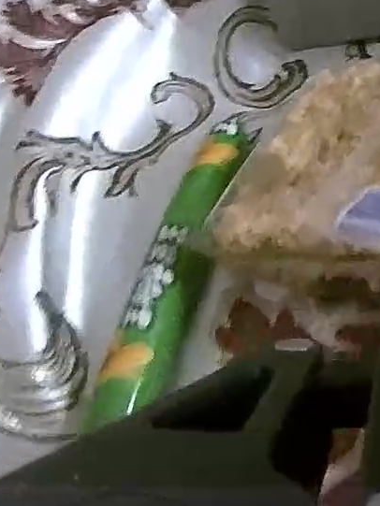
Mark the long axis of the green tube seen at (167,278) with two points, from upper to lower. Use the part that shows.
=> (232,114) and (118,445)
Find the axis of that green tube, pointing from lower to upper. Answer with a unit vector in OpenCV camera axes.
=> x=0.31, y=-0.78, z=0.54
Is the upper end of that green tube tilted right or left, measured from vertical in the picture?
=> right
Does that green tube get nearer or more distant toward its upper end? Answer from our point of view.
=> more distant
